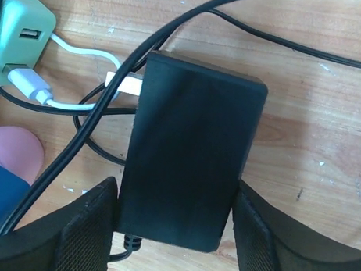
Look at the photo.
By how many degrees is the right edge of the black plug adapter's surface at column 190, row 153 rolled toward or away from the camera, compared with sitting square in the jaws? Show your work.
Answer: Normal (right, down, forward): [-0.02, 0.28, -0.96]
Line between the fingertips: [1.00, 0.00, -0.02]
Result: 0 degrees.
